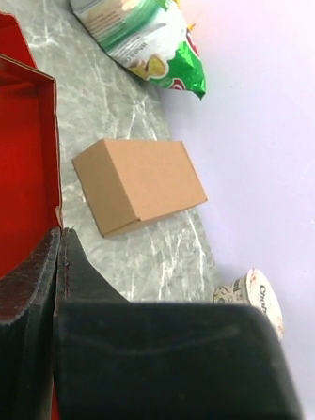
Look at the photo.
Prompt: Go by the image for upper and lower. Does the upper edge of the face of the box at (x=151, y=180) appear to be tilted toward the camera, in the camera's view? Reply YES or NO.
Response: NO

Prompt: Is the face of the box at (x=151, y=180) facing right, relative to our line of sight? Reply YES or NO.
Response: YES

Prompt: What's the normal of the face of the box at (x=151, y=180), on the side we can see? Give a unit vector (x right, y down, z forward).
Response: [0.79, -0.36, -0.50]

